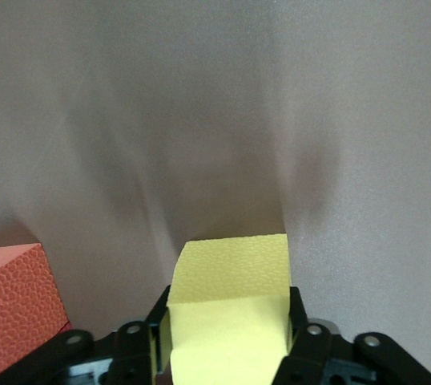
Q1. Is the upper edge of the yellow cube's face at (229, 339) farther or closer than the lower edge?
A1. closer

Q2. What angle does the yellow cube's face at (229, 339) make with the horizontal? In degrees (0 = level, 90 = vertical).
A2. 4°

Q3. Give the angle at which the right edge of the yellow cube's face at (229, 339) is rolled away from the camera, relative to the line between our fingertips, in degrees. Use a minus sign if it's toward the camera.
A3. -1

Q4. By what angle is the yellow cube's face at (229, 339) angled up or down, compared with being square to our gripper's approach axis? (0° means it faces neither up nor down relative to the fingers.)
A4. down by 11°

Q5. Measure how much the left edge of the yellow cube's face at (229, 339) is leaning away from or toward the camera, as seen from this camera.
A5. away by 5°

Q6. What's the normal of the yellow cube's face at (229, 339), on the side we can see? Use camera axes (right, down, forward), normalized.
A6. x=-0.12, y=0.27, z=-0.96

